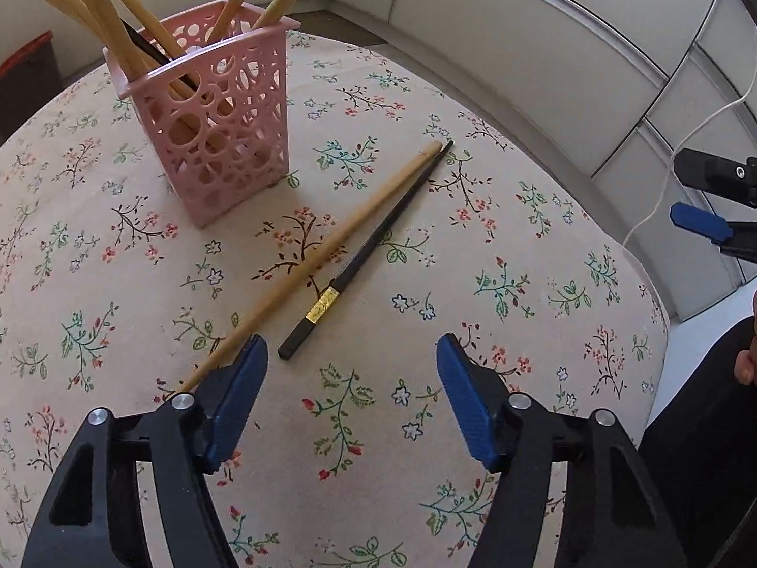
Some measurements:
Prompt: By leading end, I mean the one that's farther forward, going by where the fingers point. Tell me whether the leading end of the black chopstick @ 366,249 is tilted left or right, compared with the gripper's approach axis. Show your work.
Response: Ends: upper 452,141; lower 280,357
Axis, lower to upper (right, down, forward): (0.51, -0.72, 0.47)
Fingers: (-0.08, -0.33, 0.94)
Result: Right

